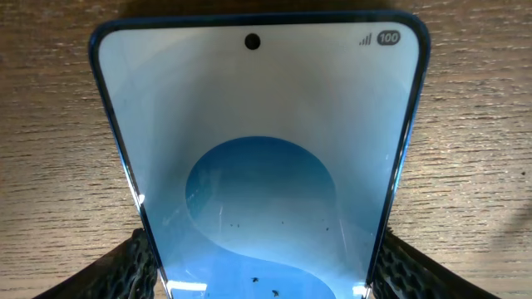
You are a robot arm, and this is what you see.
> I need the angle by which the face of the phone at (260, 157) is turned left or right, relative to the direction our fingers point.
2 degrees left
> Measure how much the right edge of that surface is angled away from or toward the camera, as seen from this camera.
4 degrees toward the camera
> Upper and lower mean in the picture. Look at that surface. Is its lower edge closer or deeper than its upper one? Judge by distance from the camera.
Deeper
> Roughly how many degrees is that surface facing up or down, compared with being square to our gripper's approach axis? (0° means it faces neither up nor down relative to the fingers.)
1 degree down
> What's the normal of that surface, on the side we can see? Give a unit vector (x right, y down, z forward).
x=-0.04, y=0.46, z=-0.89
